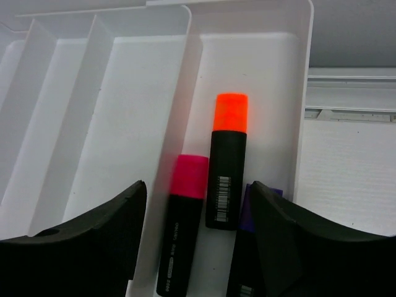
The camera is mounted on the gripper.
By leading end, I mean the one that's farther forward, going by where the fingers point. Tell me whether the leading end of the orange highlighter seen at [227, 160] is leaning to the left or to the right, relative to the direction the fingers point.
right
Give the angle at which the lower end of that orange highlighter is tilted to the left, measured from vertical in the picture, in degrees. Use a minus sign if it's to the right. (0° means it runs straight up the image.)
6
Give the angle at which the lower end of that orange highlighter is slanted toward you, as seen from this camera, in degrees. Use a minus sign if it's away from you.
6
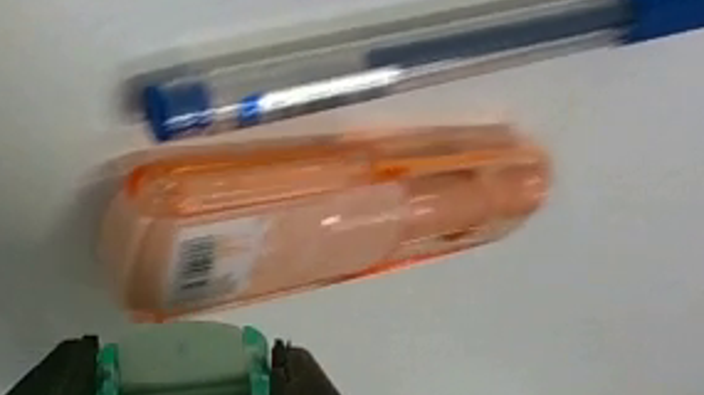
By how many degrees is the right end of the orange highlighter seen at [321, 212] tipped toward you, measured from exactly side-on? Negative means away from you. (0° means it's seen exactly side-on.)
-35
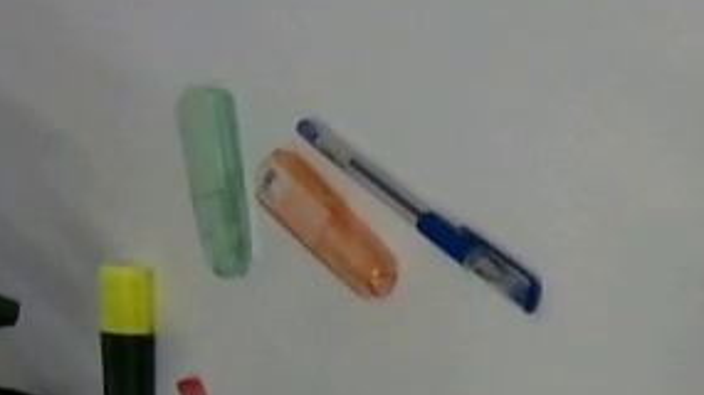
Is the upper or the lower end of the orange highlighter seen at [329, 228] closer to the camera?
lower
